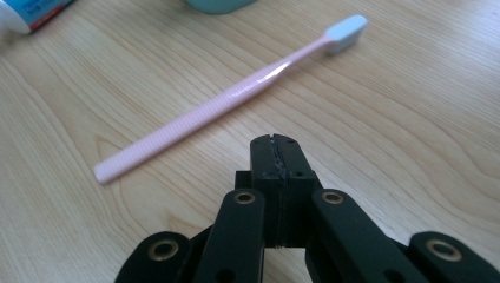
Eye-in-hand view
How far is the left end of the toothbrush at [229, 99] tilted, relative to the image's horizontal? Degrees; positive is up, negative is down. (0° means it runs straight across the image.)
-31
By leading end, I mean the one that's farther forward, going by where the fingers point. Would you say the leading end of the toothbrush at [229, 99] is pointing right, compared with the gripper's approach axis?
Yes
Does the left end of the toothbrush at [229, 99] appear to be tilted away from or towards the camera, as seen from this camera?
Towards the camera
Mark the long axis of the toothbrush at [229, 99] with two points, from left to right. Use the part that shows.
[96, 178] and [366, 18]
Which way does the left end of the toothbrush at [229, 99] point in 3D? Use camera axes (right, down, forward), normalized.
x=-0.84, y=0.52, z=-0.13
